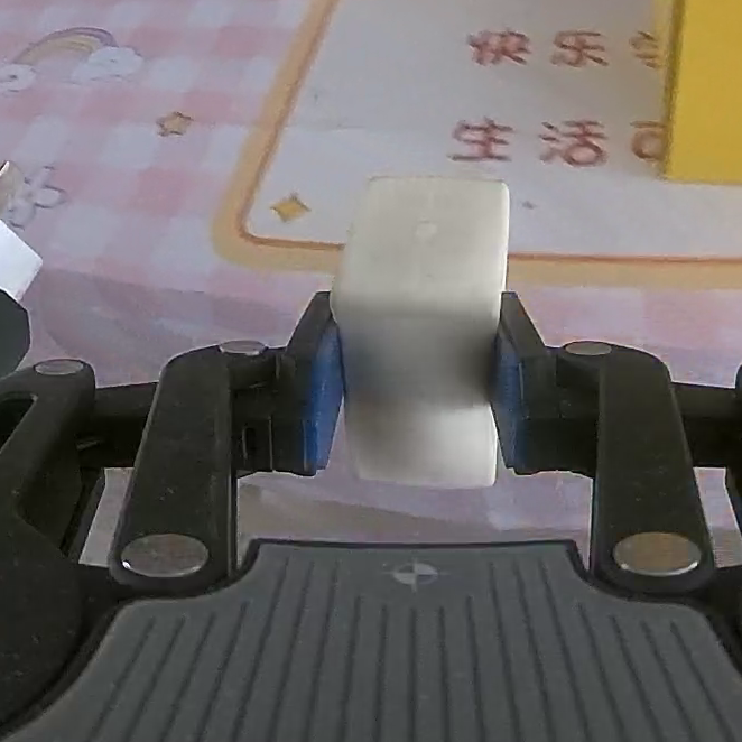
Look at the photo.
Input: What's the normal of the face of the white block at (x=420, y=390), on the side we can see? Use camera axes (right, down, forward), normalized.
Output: [-0.16, 0.65, -0.74]
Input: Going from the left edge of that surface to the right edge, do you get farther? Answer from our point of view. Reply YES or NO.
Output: NO
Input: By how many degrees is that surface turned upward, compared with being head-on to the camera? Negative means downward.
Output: -43
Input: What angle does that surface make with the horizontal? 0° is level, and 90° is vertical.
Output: 72°.
